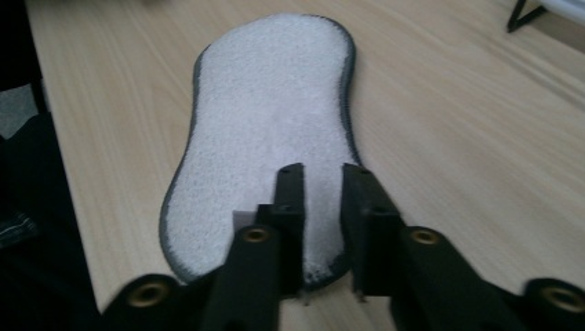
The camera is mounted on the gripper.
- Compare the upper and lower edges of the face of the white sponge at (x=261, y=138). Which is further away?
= The upper edge.
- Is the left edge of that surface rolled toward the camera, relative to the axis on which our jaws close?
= No.
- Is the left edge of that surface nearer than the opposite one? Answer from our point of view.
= No.
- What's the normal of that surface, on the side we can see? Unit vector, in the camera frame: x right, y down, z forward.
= x=-0.14, y=-0.45, z=-0.88
